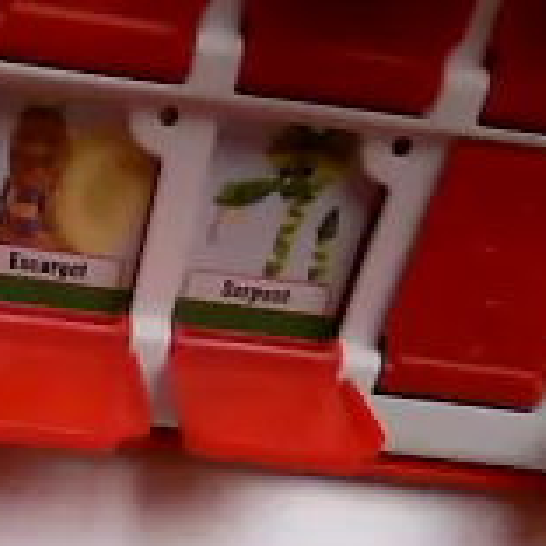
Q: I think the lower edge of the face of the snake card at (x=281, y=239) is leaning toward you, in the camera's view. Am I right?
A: no
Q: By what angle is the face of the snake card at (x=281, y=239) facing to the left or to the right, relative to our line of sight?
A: right by 11 degrees
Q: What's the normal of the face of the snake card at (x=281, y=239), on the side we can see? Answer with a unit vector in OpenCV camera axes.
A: x=0.17, y=0.45, z=-0.87
